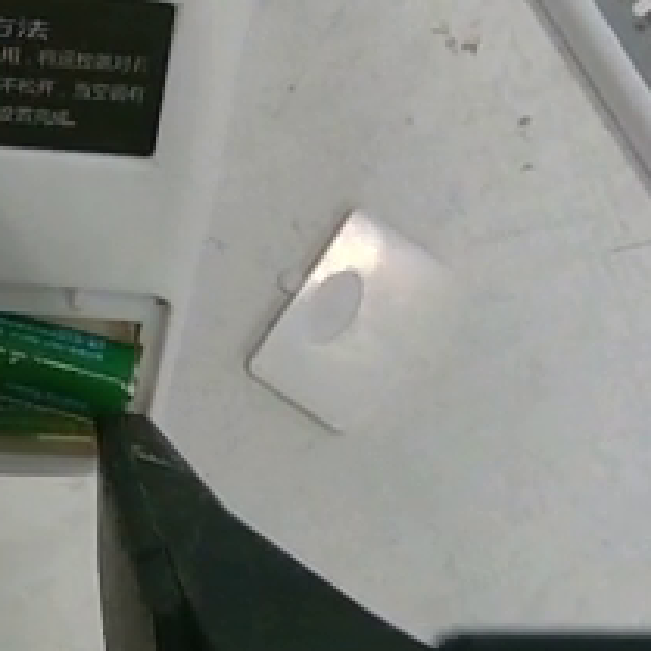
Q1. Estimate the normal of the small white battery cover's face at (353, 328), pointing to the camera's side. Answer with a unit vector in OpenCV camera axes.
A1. [0.28, 0.13, -0.95]

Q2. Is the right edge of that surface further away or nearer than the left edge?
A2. further away

